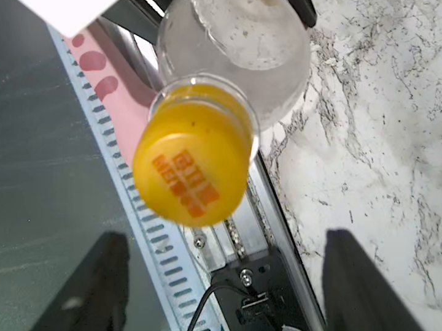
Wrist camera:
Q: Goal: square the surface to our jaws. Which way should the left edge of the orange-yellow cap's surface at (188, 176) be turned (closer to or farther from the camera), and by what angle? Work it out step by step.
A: Normal (right, down, forward): (-0.07, 0.58, -0.81)
Line between the fingertips: (1.00, 0.01, -0.03)
Result: Turn it 2° closer to the camera
